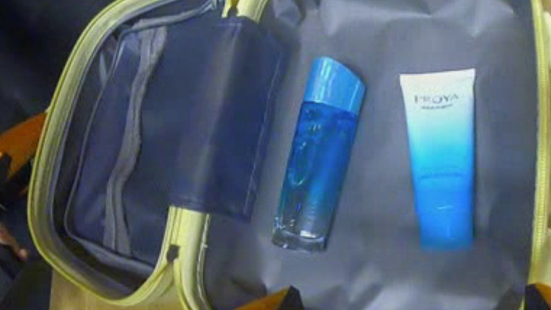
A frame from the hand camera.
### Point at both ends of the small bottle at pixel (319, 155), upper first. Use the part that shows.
(344, 60) and (297, 250)

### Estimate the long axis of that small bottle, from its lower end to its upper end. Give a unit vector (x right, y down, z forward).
(0.23, -0.97, 0.10)

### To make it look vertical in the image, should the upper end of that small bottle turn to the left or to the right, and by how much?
Turn it 14 degrees left

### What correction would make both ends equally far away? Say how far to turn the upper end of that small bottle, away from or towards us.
Turn it 7 degrees towards us

